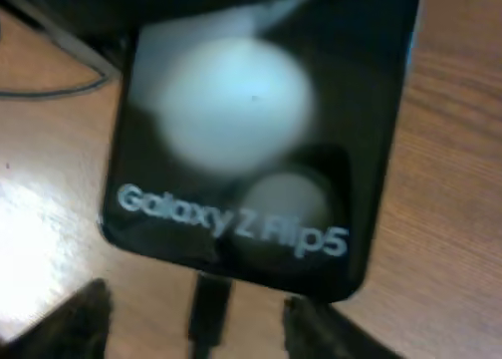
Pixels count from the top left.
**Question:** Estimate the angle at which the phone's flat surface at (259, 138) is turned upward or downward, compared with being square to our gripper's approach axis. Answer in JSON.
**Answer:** {"direction": "up", "degrees": 24}

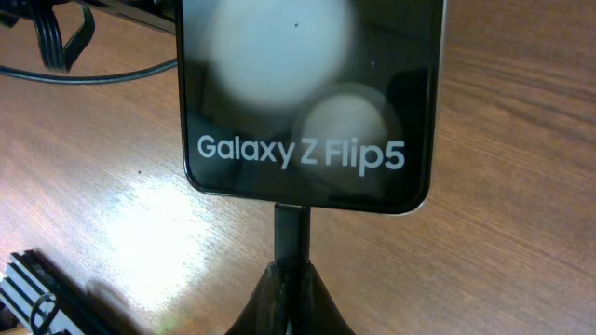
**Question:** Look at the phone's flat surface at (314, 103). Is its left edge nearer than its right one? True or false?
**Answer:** False.

